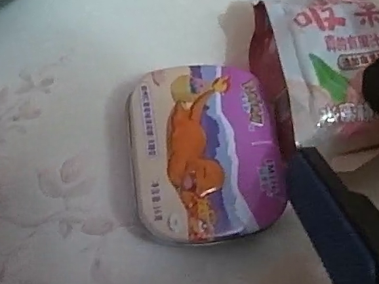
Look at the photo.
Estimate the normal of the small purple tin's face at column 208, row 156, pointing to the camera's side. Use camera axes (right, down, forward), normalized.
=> [0.15, -0.38, -0.91]
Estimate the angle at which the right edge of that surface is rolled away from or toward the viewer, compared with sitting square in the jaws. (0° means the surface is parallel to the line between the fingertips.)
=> 2 degrees away.
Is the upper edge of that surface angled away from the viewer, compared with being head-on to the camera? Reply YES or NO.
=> YES
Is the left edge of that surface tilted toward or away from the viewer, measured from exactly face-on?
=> Toward.
